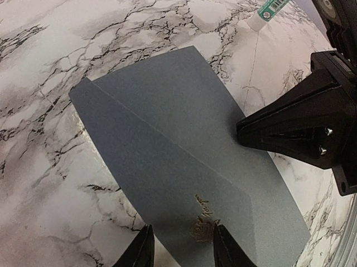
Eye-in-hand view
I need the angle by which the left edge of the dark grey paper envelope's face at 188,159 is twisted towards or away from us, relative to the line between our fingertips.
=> 21 deg towards us
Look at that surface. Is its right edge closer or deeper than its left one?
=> Deeper
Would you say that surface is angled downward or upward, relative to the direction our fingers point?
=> Upward
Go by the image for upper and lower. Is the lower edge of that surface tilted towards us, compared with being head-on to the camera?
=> Yep
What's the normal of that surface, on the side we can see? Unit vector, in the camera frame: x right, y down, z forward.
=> x=0.32, y=-0.29, z=-0.90
